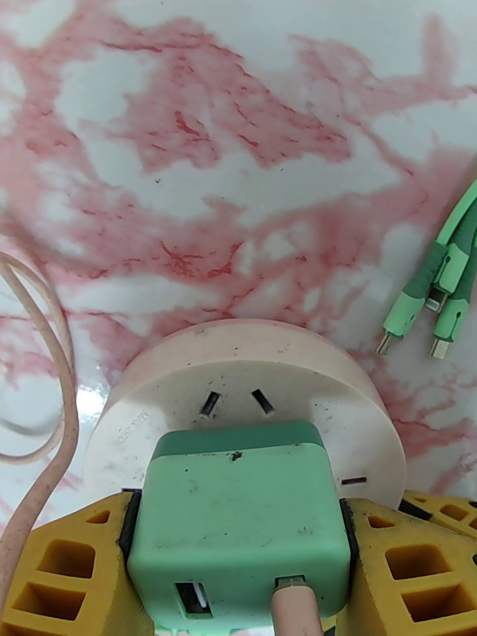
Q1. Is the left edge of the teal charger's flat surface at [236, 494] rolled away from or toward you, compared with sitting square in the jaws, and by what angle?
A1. Away by 8 degrees.

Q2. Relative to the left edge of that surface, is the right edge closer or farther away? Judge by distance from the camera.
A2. Closer.

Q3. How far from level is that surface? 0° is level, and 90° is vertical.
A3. 89 degrees.

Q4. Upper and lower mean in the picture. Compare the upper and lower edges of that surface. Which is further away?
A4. Upper.

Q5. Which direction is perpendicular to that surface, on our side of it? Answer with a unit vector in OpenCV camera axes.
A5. (-0.13, -0.94, -0.31)

